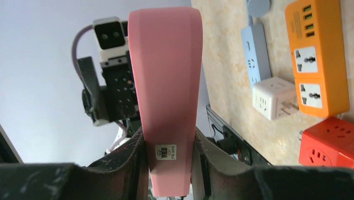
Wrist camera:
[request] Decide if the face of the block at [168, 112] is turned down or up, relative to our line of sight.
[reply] Down
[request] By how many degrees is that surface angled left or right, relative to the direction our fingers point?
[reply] 2° right
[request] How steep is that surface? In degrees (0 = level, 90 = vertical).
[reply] 78°
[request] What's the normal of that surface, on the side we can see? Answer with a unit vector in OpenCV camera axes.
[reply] x=0.04, y=0.56, z=-0.82
